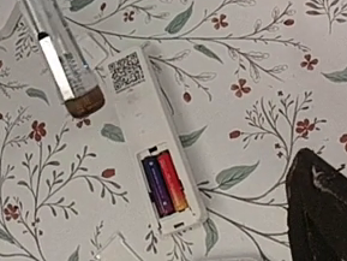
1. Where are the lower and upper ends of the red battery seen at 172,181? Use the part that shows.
183,210 and 161,152
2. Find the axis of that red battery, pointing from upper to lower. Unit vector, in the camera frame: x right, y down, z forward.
x=0.34, y=0.86, z=-0.38
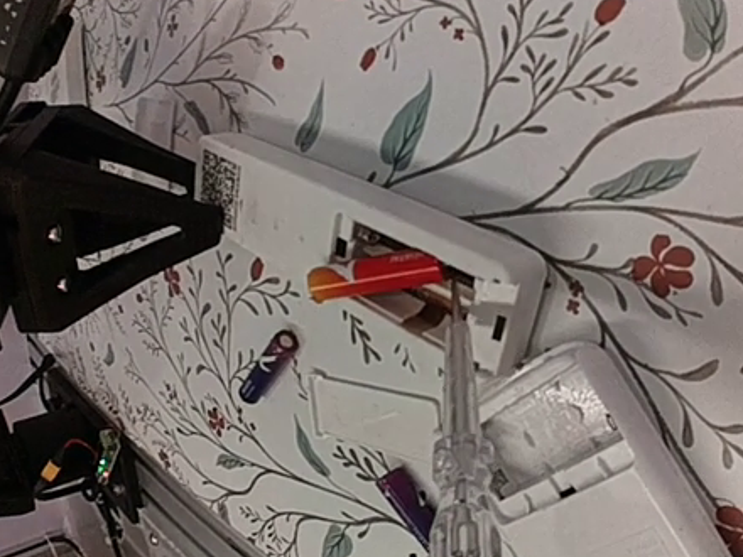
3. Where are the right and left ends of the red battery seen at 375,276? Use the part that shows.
441,265 and 308,286
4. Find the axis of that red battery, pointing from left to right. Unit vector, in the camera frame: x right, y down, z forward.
x=0.86, y=-0.13, z=-0.49
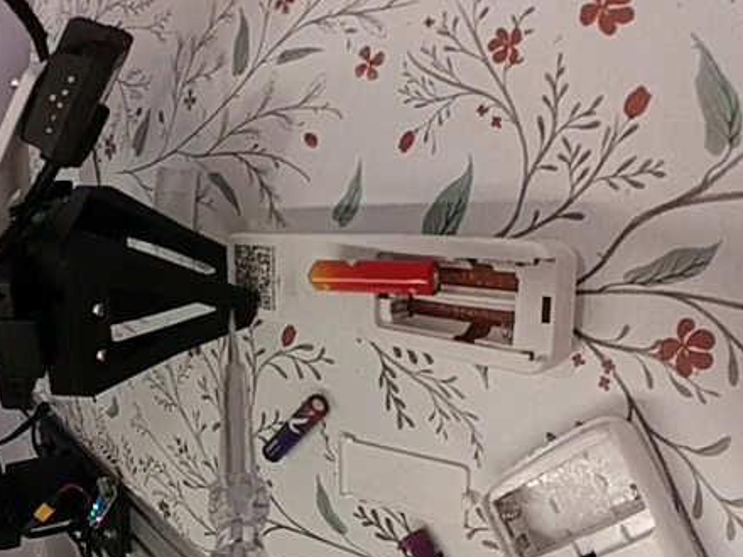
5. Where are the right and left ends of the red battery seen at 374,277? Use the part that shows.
439,278 and 309,276
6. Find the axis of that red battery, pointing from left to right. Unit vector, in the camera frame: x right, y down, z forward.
x=0.88, y=0.02, z=-0.47
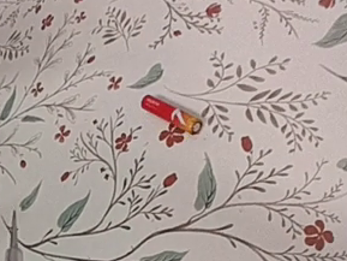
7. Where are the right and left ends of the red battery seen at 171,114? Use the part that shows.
200,130 and 142,99
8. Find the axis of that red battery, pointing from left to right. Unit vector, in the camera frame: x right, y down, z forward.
x=0.71, y=0.39, z=-0.58
